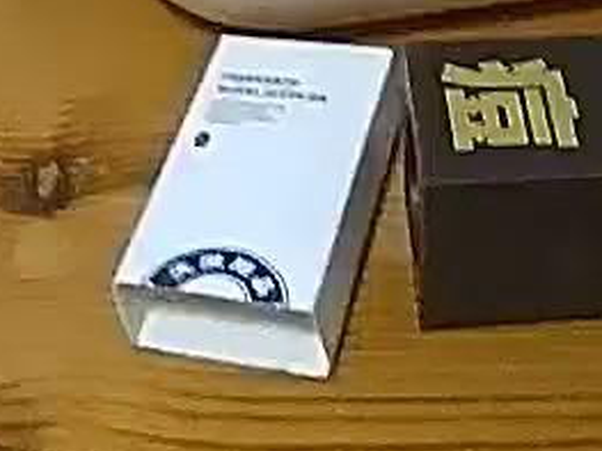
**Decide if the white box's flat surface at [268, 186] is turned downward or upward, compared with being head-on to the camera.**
Up.

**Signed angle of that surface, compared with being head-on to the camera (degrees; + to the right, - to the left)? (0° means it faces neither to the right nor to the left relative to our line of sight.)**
-8

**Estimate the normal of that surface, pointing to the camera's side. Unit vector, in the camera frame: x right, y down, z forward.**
x=-0.08, y=-0.68, z=-0.72

